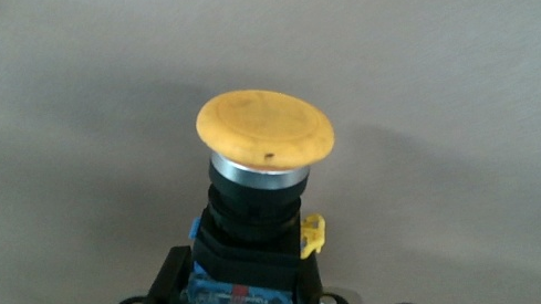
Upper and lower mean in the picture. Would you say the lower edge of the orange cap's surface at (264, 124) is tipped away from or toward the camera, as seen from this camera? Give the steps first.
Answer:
Normal (right, down, forward): x=0.09, y=-0.82, z=-0.56
Result: Toward
